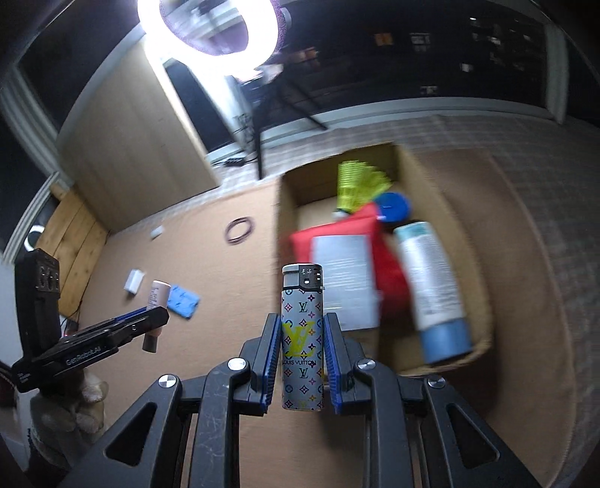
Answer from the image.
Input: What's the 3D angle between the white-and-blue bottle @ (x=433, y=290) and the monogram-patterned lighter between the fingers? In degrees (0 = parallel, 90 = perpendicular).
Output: 16 degrees
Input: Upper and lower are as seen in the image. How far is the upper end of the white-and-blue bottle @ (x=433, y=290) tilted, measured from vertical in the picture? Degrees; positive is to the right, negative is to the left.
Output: -14
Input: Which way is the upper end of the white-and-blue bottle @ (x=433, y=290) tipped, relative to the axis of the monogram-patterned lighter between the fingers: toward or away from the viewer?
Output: Away
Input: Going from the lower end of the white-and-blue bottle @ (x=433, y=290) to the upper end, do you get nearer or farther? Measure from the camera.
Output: Farther
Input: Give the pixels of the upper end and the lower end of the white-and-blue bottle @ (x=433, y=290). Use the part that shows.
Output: (x=412, y=221) and (x=447, y=360)
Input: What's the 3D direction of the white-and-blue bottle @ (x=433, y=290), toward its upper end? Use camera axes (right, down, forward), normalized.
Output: [0.01, -0.80, 0.60]
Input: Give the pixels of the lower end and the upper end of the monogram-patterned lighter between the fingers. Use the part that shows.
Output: (x=303, y=411) and (x=302, y=263)
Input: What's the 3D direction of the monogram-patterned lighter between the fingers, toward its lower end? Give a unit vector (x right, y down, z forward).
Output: [0.01, 0.93, -0.36]
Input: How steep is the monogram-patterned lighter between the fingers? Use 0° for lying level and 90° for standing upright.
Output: 15 degrees
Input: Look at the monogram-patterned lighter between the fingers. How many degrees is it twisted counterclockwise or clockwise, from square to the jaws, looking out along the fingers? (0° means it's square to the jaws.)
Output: 1 degree CCW
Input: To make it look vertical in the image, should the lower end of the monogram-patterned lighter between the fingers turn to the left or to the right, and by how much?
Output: Turn it 1 degree left
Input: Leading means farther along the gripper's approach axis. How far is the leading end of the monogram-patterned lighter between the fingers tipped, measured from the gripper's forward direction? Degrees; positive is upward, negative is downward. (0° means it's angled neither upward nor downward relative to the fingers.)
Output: 58
